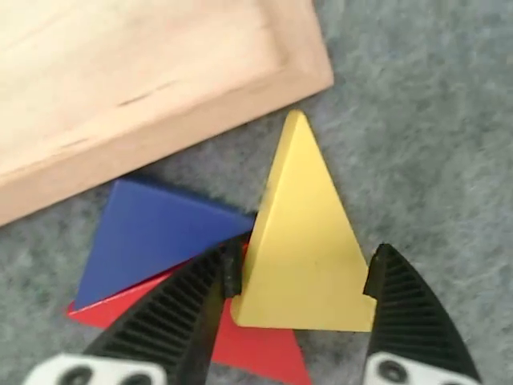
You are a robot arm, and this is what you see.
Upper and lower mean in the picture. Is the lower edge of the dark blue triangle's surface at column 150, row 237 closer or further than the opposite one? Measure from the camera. further
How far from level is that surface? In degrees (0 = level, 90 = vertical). 2°
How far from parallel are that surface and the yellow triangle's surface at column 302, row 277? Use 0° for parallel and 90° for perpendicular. 3°
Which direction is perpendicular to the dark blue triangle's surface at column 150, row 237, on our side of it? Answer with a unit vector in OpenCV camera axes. x=0.18, y=0.36, z=-0.92
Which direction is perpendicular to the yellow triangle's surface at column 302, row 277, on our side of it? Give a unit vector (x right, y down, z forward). x=0.22, y=0.33, z=-0.92
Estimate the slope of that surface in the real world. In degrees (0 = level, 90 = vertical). 5°
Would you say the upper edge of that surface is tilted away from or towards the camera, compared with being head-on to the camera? towards the camera
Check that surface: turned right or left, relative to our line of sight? right
